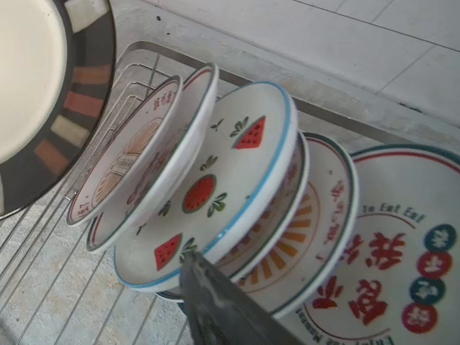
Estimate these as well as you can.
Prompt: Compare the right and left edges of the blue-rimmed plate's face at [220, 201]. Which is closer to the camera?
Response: right

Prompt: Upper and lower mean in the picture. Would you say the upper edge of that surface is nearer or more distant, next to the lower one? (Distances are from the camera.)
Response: more distant

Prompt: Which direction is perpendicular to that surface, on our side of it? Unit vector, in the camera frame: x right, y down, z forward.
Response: [-0.72, -0.59, -0.38]

